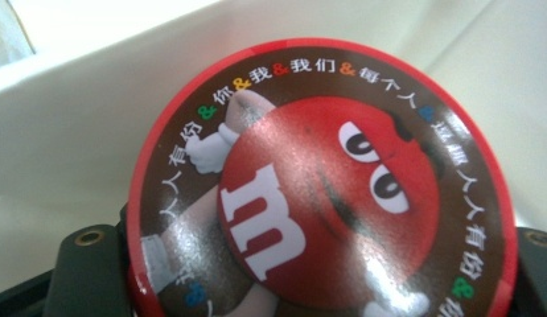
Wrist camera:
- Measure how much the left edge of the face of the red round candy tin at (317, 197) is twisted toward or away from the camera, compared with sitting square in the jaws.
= away by 1°
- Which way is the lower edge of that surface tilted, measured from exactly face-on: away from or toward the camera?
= toward
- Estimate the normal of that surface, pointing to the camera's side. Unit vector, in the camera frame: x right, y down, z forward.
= [0.02, -0.27, -0.96]
